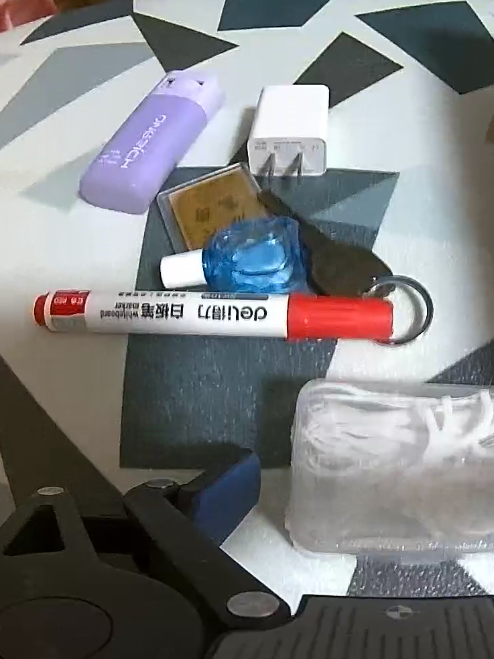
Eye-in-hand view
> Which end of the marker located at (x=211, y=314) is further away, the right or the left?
left
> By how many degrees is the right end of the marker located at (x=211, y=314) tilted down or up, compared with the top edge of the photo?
2° down
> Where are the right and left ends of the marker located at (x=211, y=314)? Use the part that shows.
(x=393, y=321) and (x=33, y=310)
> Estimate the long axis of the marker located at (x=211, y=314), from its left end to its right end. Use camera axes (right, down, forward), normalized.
[0.99, 0.04, -0.16]
